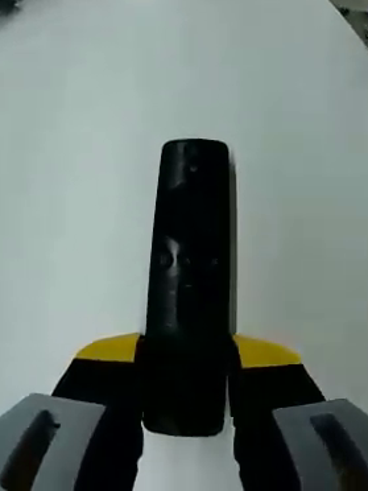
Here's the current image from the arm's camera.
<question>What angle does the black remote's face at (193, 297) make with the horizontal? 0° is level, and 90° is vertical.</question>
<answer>2°</answer>
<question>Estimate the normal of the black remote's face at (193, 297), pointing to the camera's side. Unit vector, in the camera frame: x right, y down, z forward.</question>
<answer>x=-0.02, y=-0.25, z=-0.97</answer>
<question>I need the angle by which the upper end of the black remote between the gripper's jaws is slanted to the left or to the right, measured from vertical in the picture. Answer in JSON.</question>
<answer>{"direction": "right", "degrees": 4}</answer>
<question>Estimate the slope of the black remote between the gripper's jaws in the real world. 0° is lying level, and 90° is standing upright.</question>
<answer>1°</answer>
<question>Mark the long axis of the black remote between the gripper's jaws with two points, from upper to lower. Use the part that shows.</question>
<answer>(201, 139) and (178, 436)</answer>
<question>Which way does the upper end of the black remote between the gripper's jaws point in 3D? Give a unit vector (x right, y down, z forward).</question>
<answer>x=0.08, y=-0.96, z=0.25</answer>
